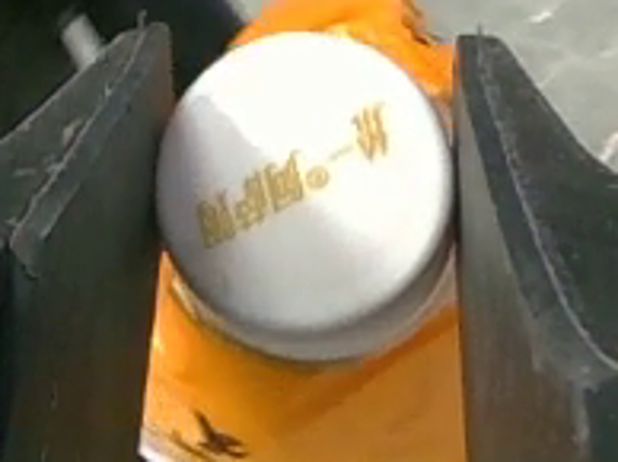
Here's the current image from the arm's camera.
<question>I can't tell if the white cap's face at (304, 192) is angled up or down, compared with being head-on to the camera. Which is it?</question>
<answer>up</answer>
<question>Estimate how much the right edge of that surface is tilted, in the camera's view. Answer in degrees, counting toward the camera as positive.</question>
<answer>7</answer>
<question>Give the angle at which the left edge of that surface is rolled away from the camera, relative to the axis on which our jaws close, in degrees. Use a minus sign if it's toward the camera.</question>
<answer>4</answer>
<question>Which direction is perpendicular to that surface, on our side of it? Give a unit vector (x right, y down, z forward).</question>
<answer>x=-0.12, y=-0.12, z=-0.99</answer>
